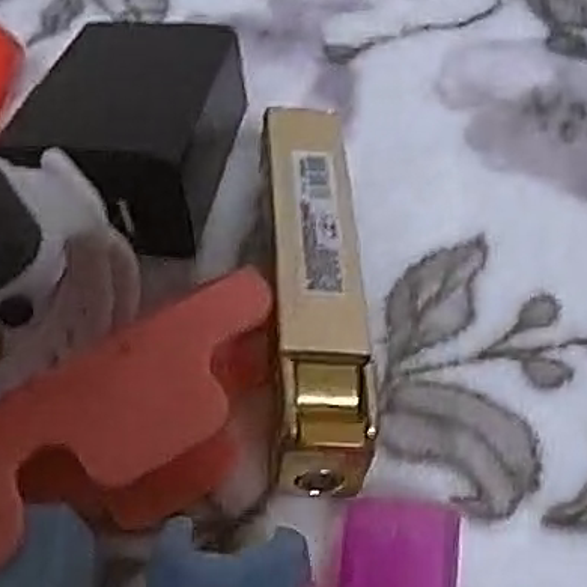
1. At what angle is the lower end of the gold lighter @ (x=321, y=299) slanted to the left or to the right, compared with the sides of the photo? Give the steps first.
Ends: lower (x=339, y=494); upper (x=297, y=106)
Result: to the right by 6 degrees
